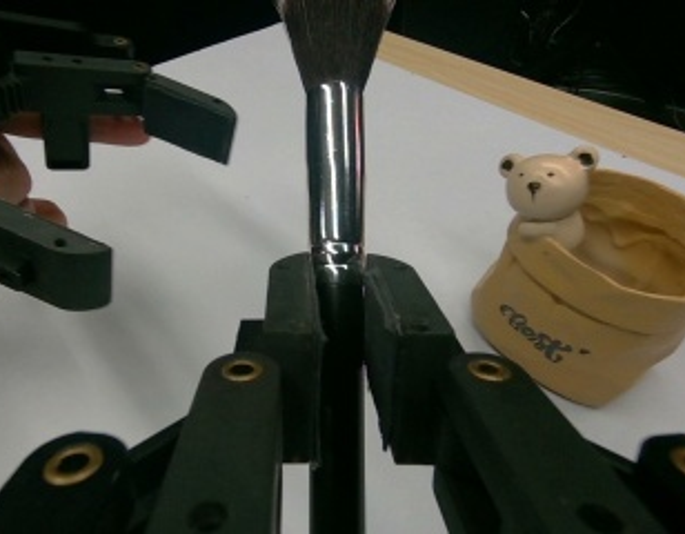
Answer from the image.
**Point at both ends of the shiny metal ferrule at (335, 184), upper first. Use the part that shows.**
(331, 81) and (339, 281)

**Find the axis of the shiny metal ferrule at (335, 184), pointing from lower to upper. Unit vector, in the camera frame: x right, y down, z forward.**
[-0.04, -1.00, 0.07]

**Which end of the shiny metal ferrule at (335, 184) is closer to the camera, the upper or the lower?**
the lower end

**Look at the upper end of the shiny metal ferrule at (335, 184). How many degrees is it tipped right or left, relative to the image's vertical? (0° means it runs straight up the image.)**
2 degrees left

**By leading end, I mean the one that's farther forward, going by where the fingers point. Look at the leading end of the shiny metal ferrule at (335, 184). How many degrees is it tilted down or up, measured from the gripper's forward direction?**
68 degrees up

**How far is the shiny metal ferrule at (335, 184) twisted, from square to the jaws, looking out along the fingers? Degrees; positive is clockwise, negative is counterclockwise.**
-2

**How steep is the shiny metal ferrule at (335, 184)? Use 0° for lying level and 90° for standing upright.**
40 degrees

